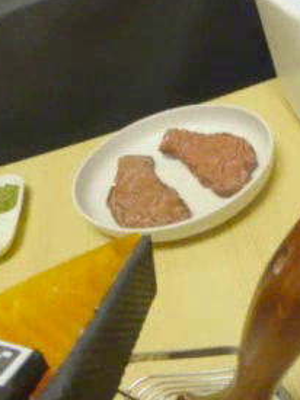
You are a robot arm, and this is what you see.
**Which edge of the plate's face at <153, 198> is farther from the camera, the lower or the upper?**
Upper

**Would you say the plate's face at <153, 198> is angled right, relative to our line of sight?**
No

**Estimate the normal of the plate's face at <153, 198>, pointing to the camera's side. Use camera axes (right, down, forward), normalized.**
(-0.41, -0.68, -0.61)

